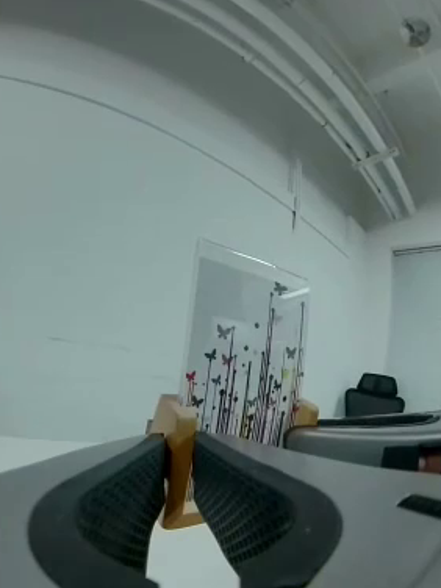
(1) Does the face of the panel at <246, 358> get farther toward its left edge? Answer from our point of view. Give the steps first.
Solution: Normal (right, down, forward): [0.58, -0.15, -0.80]
Result: no
